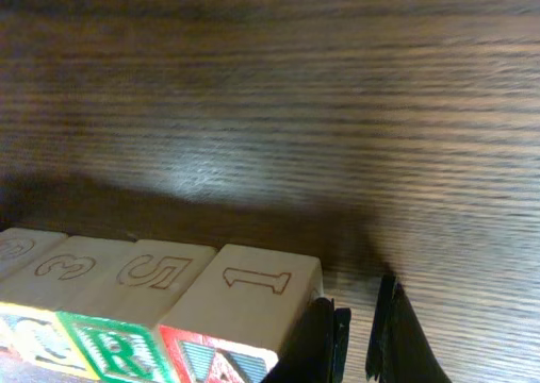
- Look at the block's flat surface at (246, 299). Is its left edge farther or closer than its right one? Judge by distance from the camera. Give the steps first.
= Normal (right, down, forward): x=-0.15, y=-0.83, z=-0.53
Result: farther
